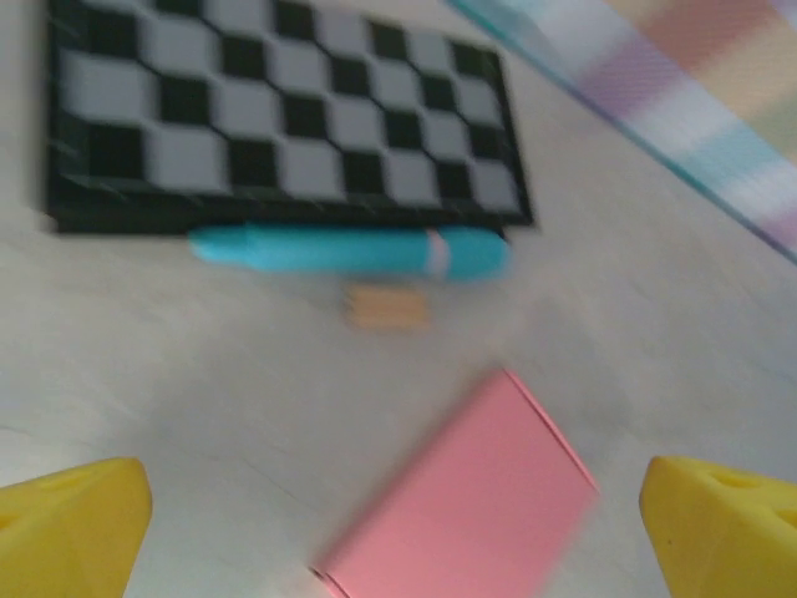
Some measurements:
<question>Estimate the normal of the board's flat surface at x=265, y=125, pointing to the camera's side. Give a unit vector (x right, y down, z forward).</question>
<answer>x=0.45, y=-0.23, z=-0.86</answer>
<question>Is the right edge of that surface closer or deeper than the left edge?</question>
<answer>deeper</answer>
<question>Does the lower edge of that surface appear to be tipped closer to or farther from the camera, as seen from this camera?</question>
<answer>closer to the camera</answer>
